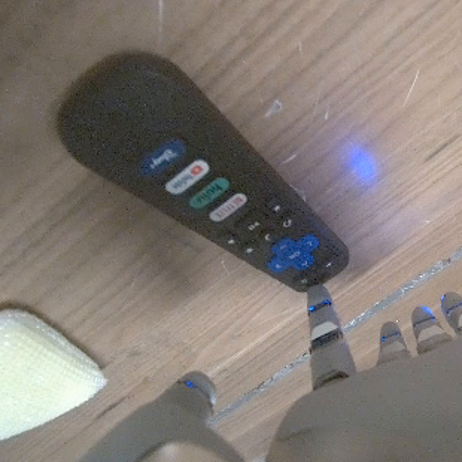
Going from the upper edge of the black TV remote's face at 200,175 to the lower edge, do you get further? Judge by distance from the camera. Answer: yes
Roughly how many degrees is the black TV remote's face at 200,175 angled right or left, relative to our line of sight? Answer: 6 degrees right
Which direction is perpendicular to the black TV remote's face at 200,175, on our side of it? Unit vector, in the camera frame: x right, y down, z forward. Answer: x=0.16, y=0.65, z=-0.74
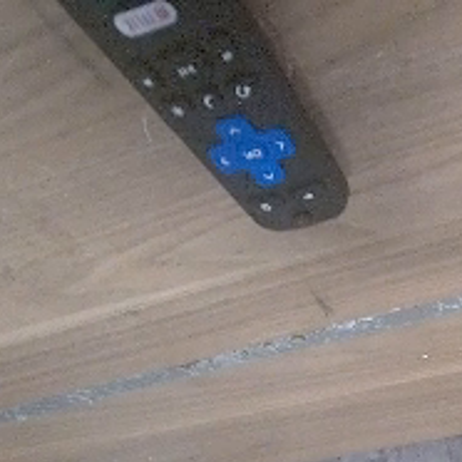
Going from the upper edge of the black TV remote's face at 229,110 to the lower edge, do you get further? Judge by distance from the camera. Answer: yes
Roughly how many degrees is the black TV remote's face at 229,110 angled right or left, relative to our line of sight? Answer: 5 degrees left
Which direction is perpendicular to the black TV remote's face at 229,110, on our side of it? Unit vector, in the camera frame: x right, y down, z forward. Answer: x=-0.05, y=0.82, z=-0.56
